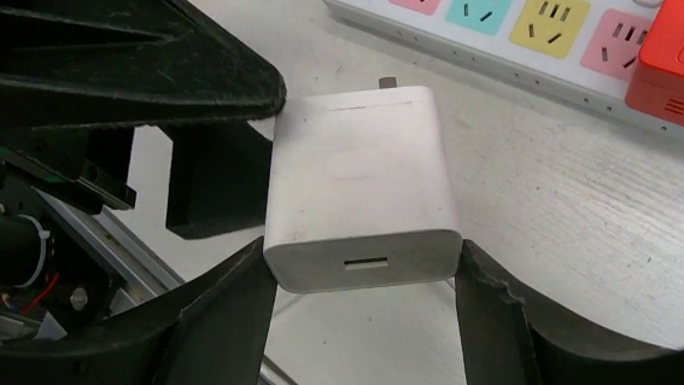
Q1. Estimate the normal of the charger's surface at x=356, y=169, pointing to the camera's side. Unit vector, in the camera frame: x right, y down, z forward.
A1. [-0.14, -0.58, -0.81]

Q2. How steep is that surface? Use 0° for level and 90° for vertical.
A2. 32 deg

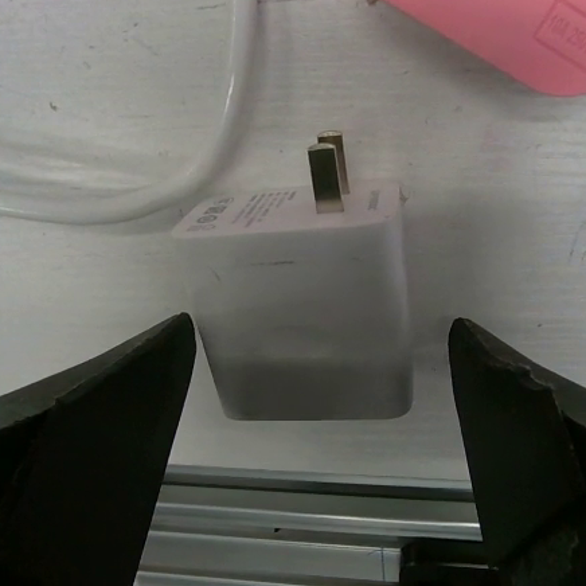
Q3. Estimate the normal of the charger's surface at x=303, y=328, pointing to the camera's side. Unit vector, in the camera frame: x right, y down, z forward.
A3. [-0.20, 0.49, -0.85]

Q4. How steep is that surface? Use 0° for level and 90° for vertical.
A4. 0 deg

